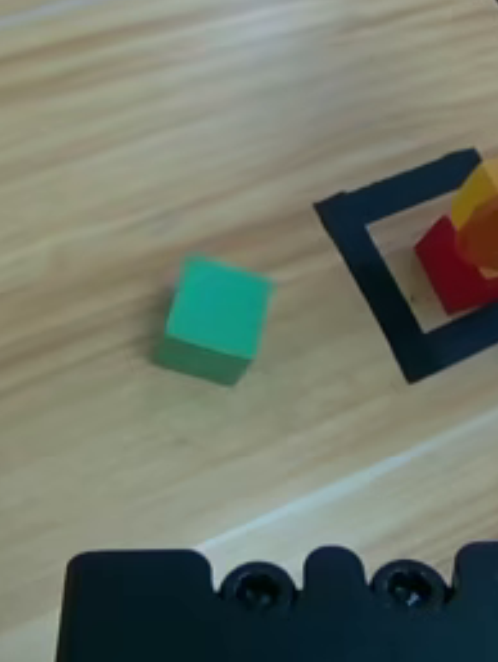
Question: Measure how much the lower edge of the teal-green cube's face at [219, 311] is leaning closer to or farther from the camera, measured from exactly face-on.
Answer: 21 degrees closer.

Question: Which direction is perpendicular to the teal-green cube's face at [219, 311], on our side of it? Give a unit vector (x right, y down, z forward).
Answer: x=0.20, y=-0.34, z=-0.92

